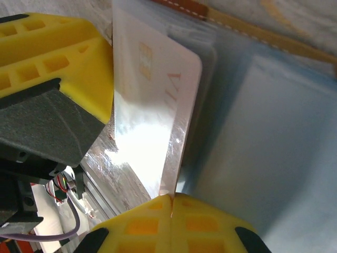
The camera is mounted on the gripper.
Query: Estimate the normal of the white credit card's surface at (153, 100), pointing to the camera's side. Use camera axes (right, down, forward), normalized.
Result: (-0.78, 0.29, -0.55)
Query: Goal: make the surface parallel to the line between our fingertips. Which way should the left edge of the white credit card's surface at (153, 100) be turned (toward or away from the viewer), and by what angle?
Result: turn it 52 deg toward the viewer
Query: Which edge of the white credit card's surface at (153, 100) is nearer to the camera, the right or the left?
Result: right
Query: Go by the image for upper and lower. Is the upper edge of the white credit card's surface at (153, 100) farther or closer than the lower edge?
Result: closer
